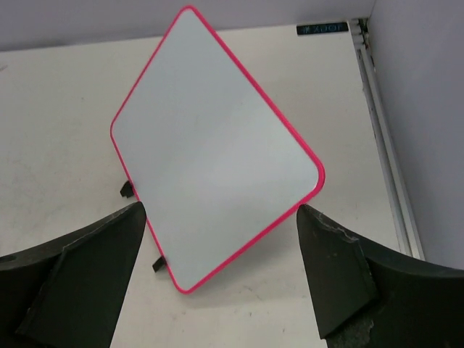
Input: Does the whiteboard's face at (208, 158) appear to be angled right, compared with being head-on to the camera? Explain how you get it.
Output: Normal (right, down, forward): x=-0.61, y=-0.04, z=-0.79
Result: No.
